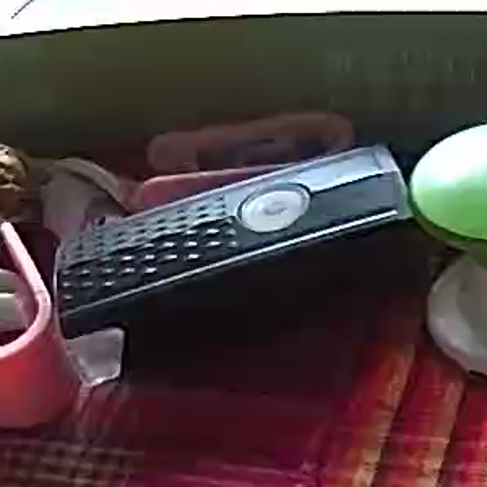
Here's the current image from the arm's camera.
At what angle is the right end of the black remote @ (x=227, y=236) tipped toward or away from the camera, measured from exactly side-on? toward the camera by 1°
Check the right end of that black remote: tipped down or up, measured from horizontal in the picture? up
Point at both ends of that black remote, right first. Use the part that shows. (x=404, y=180) and (x=53, y=297)
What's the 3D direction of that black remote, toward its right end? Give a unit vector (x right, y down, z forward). x=0.95, y=-0.30, z=-0.01
